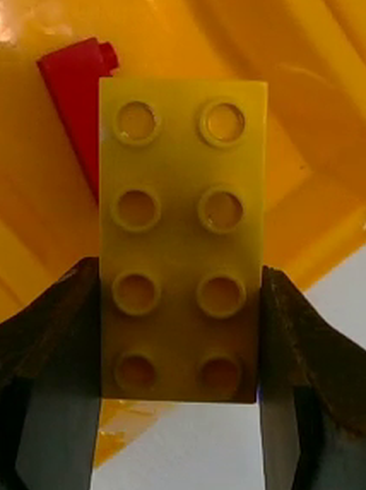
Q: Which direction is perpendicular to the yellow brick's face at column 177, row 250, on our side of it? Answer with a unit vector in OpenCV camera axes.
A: (-0.03, 0.15, -0.99)
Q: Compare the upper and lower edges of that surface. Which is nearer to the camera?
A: Upper
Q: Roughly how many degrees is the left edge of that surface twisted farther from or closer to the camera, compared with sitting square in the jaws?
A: 1 deg closer
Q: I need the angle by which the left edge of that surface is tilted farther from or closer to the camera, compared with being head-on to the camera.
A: 2 deg farther
